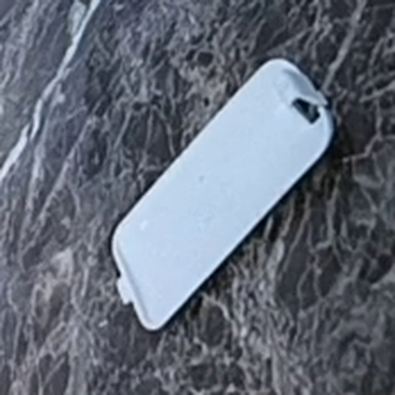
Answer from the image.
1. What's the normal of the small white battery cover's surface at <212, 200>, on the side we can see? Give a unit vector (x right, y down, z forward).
x=-0.69, y=-0.25, z=-0.68
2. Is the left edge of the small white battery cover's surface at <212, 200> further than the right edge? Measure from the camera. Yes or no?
yes
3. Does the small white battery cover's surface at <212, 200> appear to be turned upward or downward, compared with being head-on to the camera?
upward
